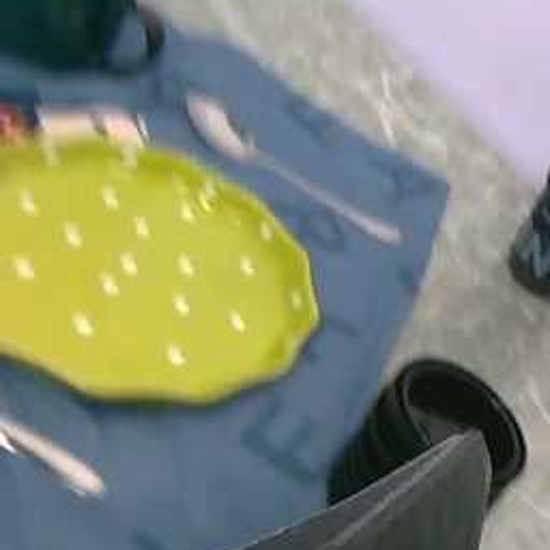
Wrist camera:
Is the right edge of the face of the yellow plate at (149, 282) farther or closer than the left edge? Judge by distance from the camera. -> farther
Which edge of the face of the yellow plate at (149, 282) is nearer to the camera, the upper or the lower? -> the lower edge
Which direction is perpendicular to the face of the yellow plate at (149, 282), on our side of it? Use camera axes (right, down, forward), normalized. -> x=0.33, y=-0.64, z=-0.70
